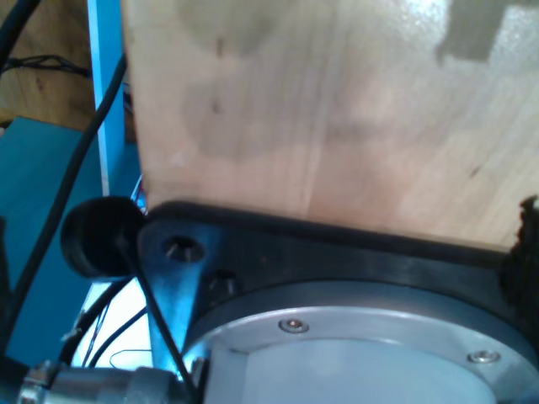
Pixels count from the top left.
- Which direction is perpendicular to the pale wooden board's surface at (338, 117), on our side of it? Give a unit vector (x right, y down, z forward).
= [-0.11, 0.71, -0.70]
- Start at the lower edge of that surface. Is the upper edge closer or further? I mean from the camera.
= closer
